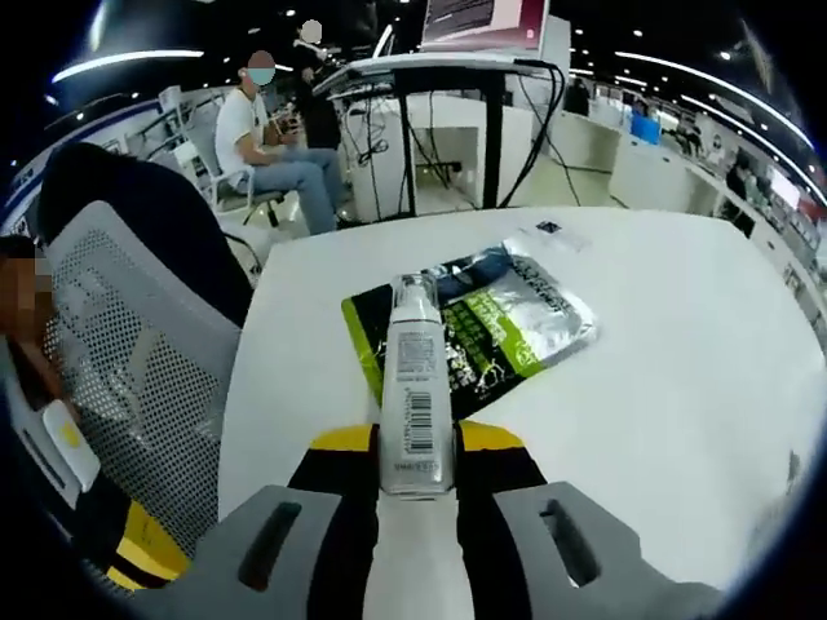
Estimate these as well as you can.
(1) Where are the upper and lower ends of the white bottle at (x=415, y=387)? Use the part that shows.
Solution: (x=414, y=274) and (x=416, y=497)
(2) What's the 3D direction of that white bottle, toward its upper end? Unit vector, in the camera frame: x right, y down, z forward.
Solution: x=0.00, y=-0.74, z=0.67
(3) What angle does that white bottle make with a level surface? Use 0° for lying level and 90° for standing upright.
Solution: 1°
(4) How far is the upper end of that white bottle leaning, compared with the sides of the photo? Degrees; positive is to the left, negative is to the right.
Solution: 0
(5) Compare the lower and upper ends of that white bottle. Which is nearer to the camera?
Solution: lower
